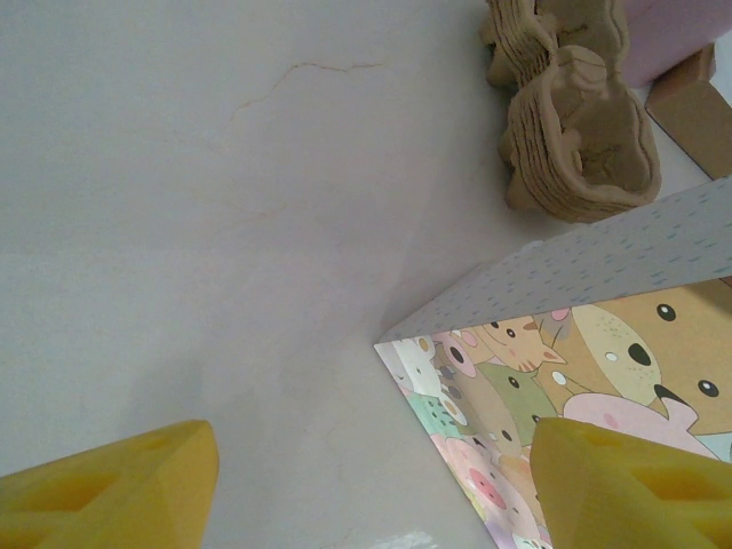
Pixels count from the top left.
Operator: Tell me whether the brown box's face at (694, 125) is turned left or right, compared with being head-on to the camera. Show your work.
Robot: Normal (right, down, forward): (-0.53, 0.75, -0.39)
Result: Left.
